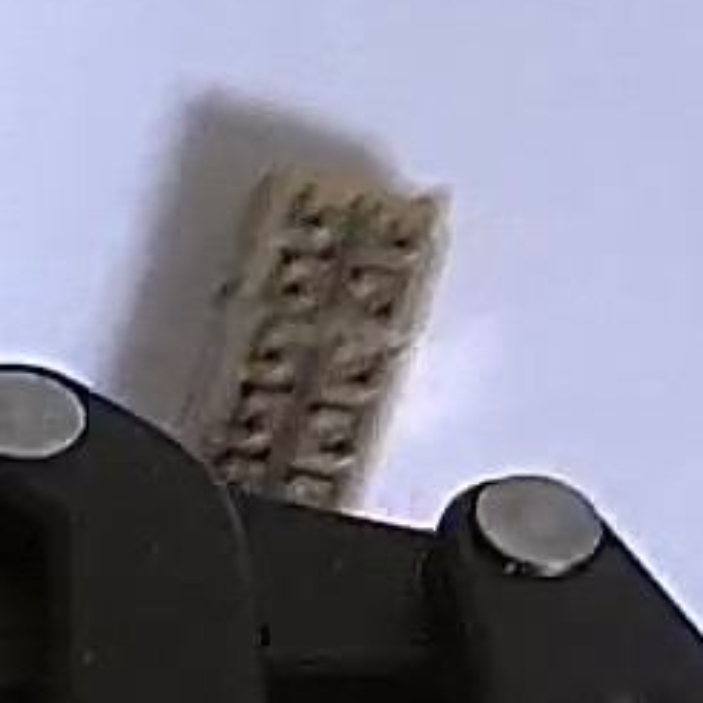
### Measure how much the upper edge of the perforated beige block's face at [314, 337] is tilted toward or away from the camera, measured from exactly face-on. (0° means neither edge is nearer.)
away from the camera by 1 degree

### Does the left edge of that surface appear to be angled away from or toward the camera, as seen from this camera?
toward the camera

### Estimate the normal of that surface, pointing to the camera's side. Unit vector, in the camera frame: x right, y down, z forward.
[0.19, -0.02, -0.98]

